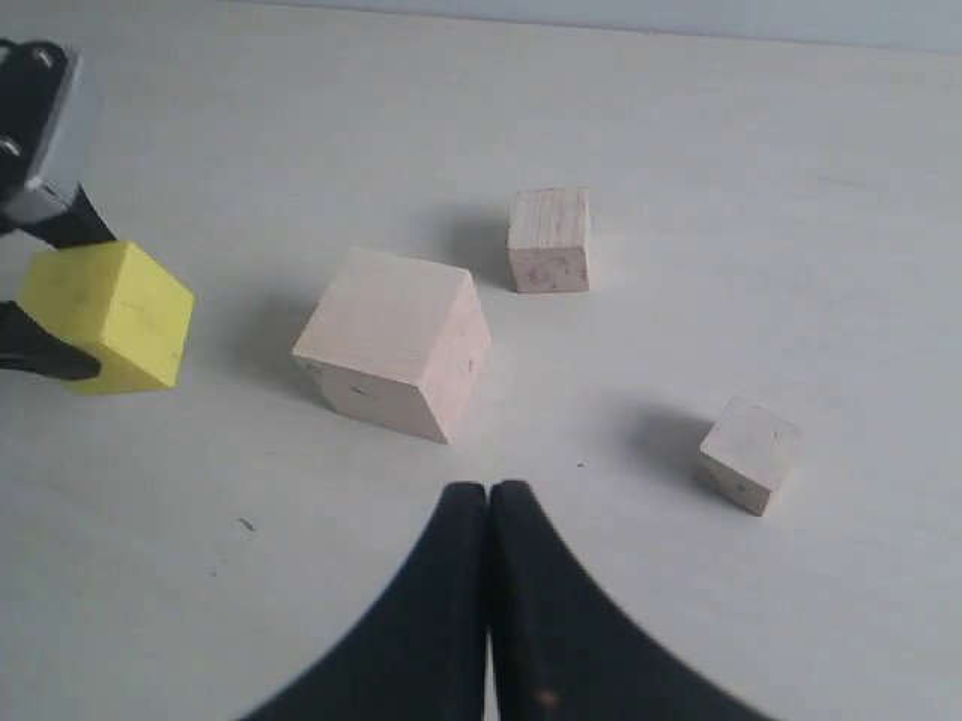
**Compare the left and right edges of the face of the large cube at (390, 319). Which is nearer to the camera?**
Right.

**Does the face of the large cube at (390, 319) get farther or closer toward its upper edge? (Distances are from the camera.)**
Farther.

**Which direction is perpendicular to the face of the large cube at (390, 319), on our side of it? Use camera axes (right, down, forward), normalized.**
[-0.18, -0.50, -0.85]

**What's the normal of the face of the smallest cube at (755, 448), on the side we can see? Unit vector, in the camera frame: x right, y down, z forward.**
[-0.18, -0.50, -0.85]

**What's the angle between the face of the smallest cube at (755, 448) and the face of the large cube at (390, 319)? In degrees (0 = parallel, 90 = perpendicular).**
0°.

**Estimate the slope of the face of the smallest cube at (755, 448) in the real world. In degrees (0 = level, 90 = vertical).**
0°.

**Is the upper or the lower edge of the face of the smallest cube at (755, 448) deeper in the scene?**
Upper.

